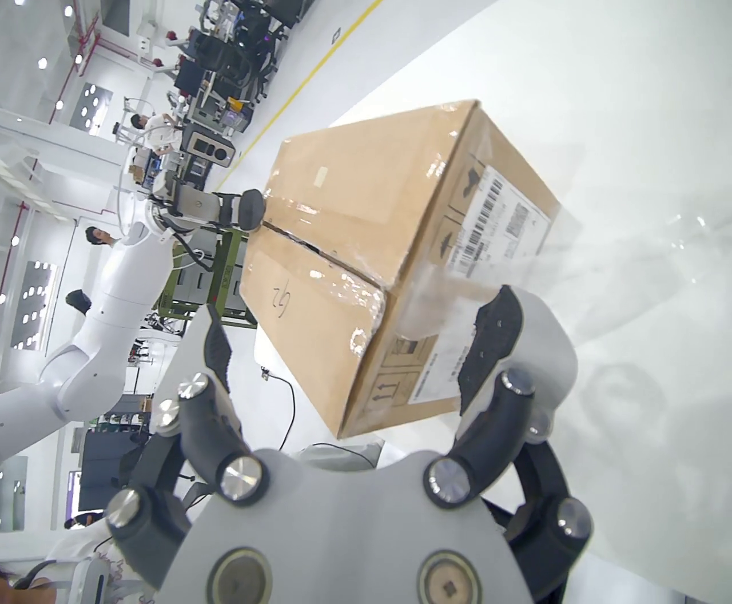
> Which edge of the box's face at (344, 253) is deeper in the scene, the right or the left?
Left
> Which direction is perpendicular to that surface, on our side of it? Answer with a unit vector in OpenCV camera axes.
x=-0.74, y=-0.12, z=-0.66
